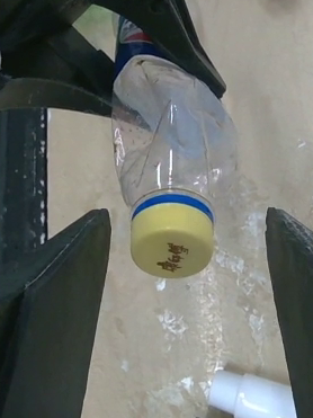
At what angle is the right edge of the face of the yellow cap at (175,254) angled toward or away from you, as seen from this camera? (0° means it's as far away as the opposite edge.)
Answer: 4 degrees toward
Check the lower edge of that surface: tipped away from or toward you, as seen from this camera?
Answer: Away
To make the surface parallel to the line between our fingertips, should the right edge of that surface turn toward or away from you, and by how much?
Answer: Turn it 1 degree away from me
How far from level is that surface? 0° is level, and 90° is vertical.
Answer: 54 degrees
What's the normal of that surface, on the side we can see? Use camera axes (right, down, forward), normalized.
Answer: (-0.08, 0.69, -0.72)
